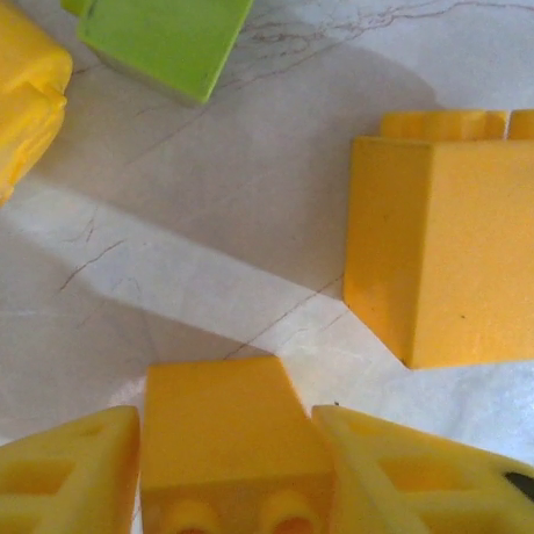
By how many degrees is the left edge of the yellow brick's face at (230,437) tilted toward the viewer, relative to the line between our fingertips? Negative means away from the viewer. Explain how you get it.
Normal (right, down, forward): x=0.02, y=-0.96, z=-0.27
Line between the fingertips: x=1.00, y=-0.01, z=0.10
Result: 0

